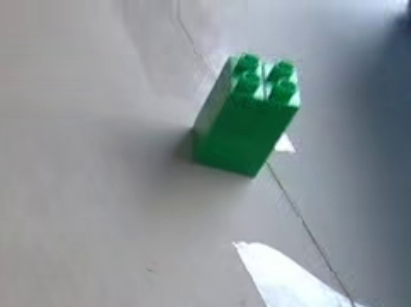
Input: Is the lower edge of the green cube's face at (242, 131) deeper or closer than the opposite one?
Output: deeper
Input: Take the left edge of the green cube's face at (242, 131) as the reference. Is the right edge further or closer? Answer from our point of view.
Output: further
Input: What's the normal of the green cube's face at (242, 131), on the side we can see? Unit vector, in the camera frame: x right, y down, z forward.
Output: [0.10, 0.37, -0.92]
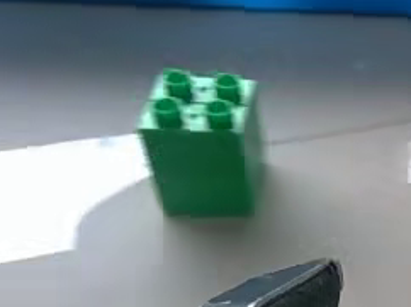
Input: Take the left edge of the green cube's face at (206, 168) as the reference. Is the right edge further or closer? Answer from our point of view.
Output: closer
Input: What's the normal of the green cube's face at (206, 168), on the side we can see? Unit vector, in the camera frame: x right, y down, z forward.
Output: [-0.16, 0.64, -0.75]
